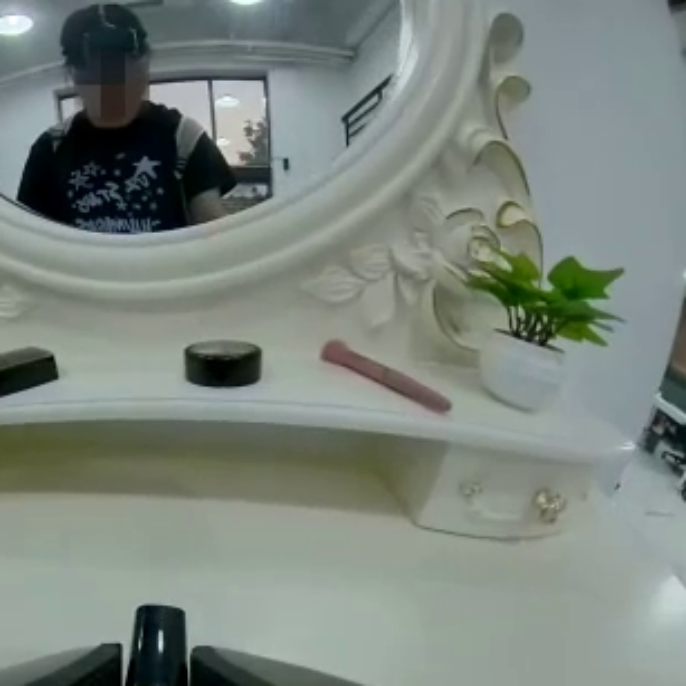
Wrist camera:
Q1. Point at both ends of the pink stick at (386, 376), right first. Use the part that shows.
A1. (450, 409) and (322, 347)

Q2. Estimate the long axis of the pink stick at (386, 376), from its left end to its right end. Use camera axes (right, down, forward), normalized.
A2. [0.61, 0.23, -0.75]

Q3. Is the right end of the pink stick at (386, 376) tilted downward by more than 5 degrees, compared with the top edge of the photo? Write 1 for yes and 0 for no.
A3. 1

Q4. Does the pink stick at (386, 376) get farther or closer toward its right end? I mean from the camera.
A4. closer

